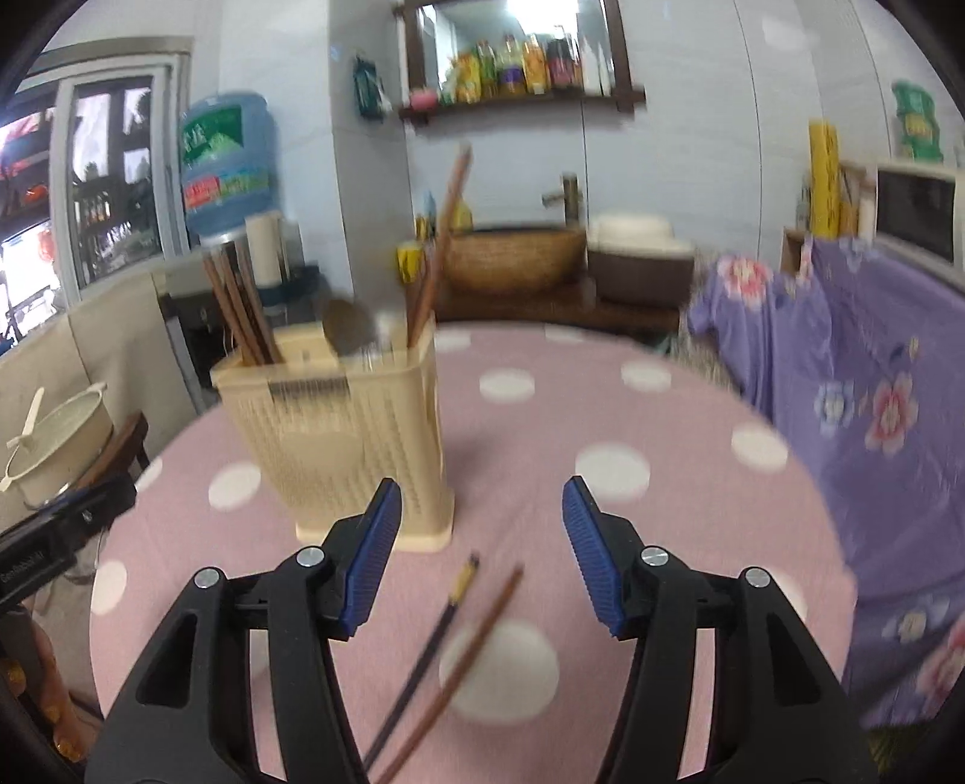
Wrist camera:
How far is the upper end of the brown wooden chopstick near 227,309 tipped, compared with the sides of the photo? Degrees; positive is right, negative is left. -23
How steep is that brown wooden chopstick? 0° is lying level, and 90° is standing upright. 74°
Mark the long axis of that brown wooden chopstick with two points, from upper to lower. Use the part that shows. 205,253 and 252,364
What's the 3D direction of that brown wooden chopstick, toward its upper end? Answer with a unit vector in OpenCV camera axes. x=-0.33, y=-0.86, z=-0.39
